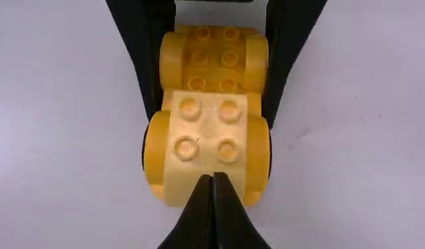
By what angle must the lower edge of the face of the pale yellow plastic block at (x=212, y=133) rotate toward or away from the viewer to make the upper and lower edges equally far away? turn it 3° away from the viewer
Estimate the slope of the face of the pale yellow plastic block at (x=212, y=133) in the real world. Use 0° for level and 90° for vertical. 13°
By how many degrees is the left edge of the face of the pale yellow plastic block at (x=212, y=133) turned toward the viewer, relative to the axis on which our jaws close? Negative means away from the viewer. 2
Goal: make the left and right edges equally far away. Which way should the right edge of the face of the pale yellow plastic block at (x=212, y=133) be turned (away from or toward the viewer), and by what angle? turn it 1° toward the viewer
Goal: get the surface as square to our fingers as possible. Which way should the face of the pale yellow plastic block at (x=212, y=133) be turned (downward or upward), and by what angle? turn it 38° down
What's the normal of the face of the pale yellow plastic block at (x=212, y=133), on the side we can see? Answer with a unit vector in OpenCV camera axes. (0.03, -0.08, -1.00)
